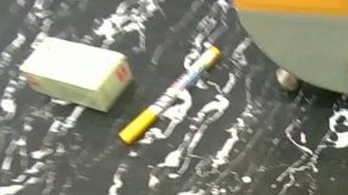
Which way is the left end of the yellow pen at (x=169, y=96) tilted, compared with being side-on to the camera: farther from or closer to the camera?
closer to the camera
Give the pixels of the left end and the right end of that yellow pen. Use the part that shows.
(x=124, y=141) and (x=218, y=49)
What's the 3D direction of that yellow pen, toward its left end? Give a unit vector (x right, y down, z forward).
[-0.67, 0.62, -0.41]
